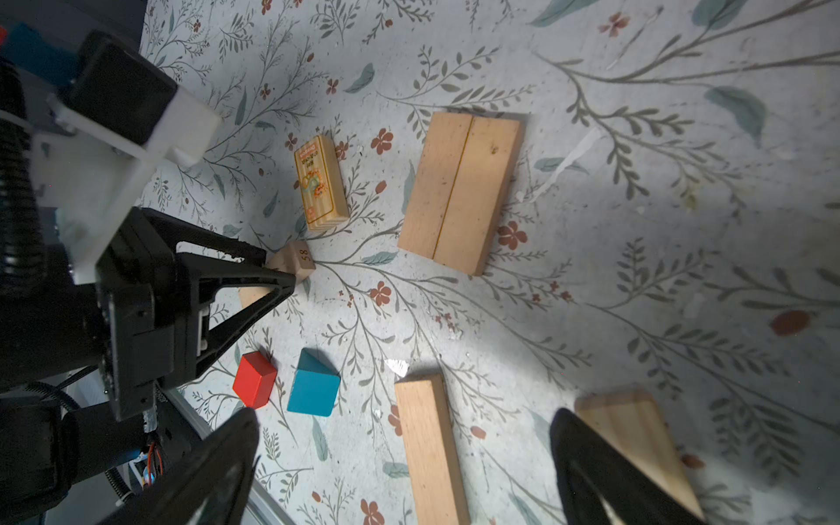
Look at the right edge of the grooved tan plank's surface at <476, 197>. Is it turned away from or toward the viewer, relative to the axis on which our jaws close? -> Toward
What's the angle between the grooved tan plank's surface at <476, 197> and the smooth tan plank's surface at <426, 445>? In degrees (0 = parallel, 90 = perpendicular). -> 0 degrees
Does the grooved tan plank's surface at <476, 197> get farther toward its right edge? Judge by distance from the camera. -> No
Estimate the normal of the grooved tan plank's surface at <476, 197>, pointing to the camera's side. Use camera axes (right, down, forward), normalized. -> x=-0.43, y=-0.04, z=-0.90
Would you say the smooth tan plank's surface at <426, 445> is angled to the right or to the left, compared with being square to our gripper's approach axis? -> Left
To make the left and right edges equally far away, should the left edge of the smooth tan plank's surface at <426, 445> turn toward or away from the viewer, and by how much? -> Turn it 28 degrees toward the viewer
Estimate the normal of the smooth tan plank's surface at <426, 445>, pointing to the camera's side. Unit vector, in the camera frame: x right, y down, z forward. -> x=-0.44, y=-0.03, z=-0.90
